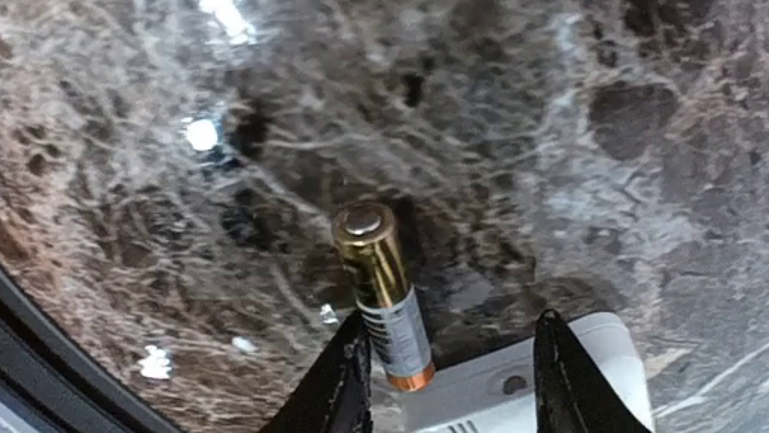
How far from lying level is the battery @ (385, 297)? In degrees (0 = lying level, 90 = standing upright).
1 degree

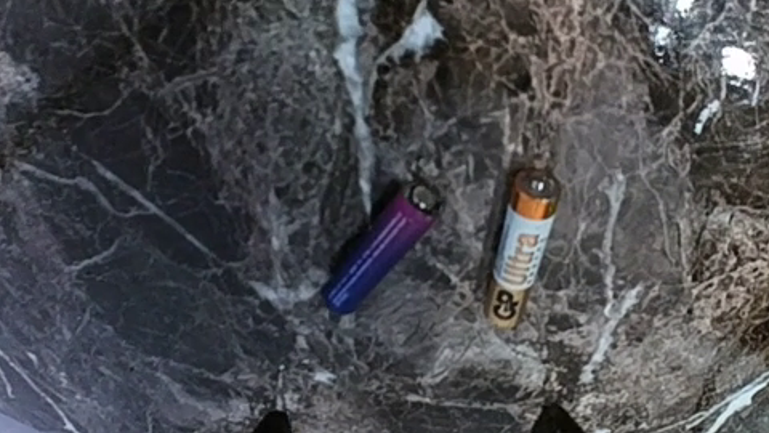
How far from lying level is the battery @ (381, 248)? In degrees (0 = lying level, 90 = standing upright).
7 degrees

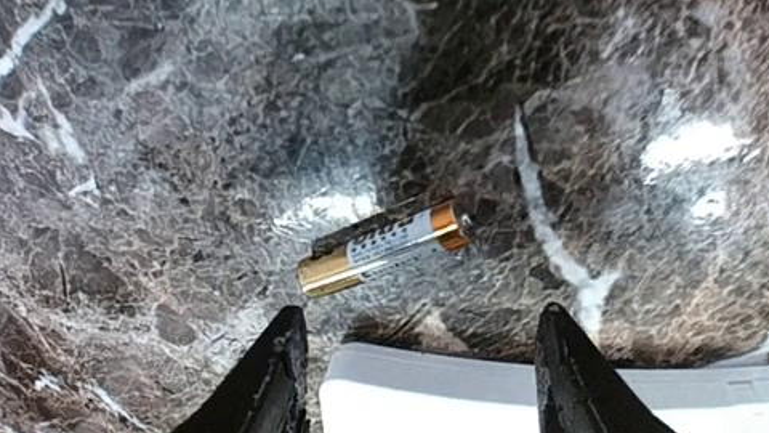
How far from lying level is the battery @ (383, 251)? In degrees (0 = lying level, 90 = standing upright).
0 degrees

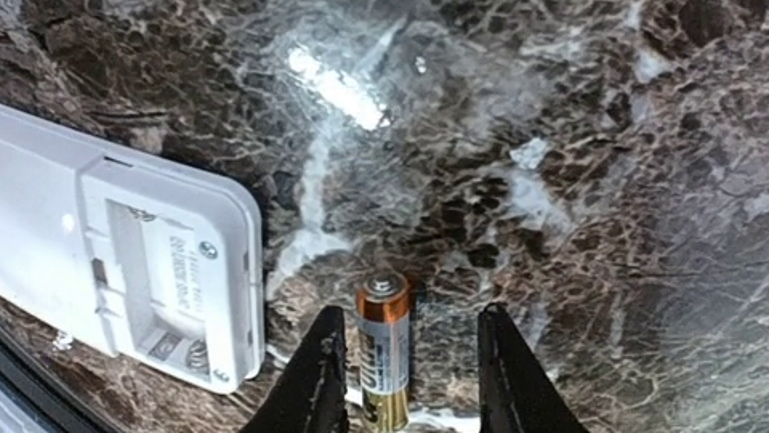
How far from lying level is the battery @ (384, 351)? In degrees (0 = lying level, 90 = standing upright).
2 degrees

